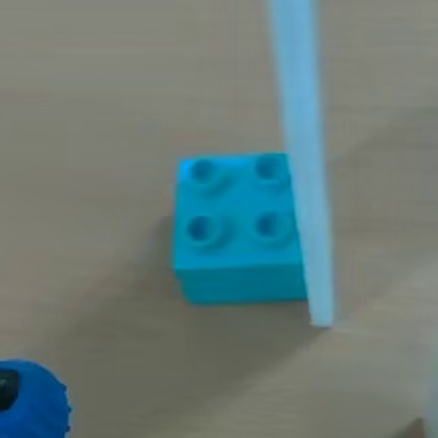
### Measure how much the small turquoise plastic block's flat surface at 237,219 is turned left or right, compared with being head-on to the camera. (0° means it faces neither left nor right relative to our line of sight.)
Left by 7 degrees.

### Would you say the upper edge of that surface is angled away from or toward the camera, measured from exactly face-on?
Away.

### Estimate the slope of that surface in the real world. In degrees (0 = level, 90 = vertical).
2 degrees.

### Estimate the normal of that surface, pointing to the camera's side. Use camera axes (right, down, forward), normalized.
(-0.13, -0.50, -0.85)

